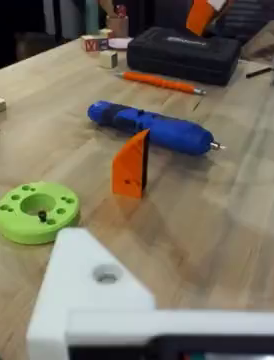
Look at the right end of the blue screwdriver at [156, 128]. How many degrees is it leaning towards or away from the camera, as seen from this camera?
25 deg towards
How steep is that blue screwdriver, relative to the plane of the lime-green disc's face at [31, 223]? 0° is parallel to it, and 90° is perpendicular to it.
1 deg
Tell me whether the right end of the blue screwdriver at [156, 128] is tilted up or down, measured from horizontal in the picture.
down
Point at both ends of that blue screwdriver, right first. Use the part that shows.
[223, 149] and [89, 107]
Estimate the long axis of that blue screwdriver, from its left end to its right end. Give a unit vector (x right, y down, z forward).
[0.85, 0.32, -0.41]
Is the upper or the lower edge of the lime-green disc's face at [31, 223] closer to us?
lower
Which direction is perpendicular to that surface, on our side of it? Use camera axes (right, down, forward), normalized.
[0.04, -0.81, -0.59]
